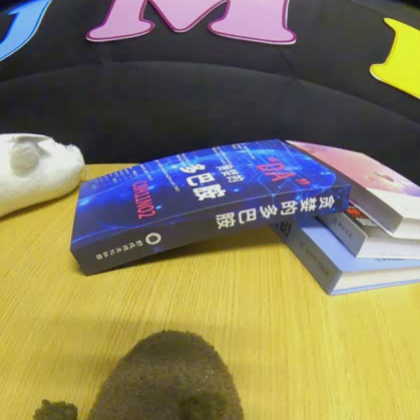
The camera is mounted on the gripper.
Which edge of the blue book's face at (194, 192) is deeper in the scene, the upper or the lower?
Upper.

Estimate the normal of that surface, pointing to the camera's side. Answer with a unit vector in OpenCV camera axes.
(-0.15, -0.83, -0.54)

